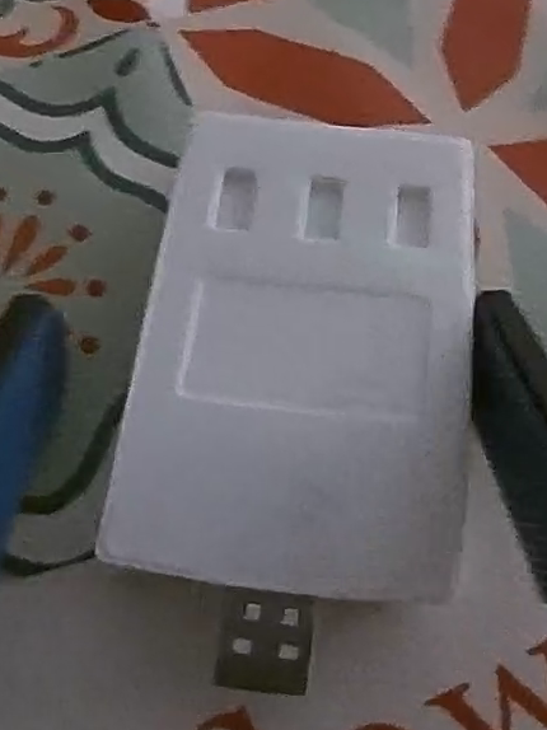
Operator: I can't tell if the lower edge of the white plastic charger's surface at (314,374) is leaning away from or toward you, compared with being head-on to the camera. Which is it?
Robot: toward
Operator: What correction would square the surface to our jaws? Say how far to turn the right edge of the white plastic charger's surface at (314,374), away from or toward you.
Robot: turn it 2 degrees away from me
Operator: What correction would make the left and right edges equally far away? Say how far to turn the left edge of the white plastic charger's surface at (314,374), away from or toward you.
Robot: turn it 2 degrees away from me
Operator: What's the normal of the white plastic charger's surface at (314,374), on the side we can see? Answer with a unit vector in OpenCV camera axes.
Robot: [-0.01, -0.32, -0.95]
